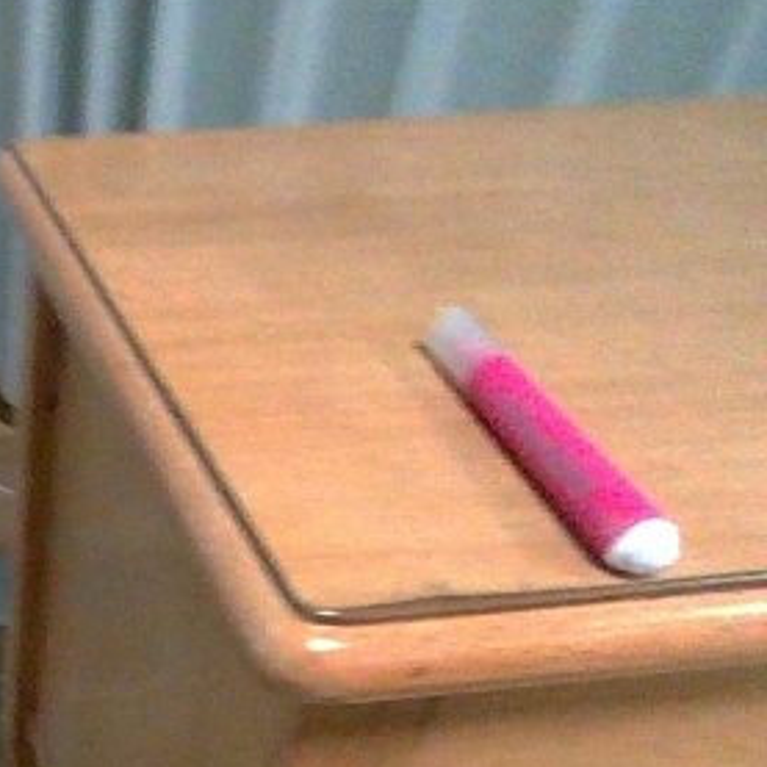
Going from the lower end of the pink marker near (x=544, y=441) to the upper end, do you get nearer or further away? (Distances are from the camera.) Further away
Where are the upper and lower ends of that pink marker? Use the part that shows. (x=433, y=317) and (x=661, y=571)
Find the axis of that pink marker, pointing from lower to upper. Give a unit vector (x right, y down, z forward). [-0.31, -0.44, 0.84]
